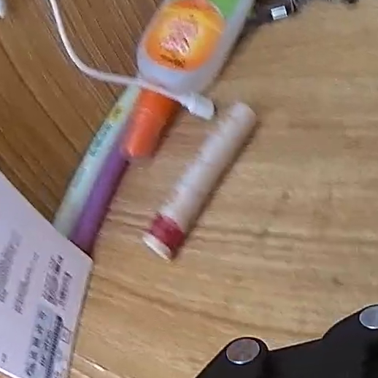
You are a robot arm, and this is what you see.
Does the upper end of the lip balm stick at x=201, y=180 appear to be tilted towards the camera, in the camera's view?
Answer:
no
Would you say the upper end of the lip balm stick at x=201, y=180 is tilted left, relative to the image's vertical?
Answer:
no
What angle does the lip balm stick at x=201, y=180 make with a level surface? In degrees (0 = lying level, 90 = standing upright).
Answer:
0°
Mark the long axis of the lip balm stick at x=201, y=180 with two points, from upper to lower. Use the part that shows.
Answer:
x=249, y=107 and x=158, y=255
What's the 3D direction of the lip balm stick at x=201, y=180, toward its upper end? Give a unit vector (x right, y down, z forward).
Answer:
[0.56, -0.80, 0.22]
